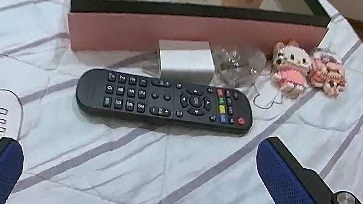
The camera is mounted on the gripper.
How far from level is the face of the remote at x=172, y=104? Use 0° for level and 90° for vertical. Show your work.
Normal (right, down, forward): x=0.26, y=-0.56, z=-0.78
Up: x=0.22, y=-0.55, z=-0.81
Result: 3°
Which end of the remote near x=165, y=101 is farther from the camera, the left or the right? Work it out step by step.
Ends: left x=77, y=85; right x=253, y=114
Axis, right to left (right, down, forward): x=-0.97, y=-0.16, z=-0.20
Result: the right end
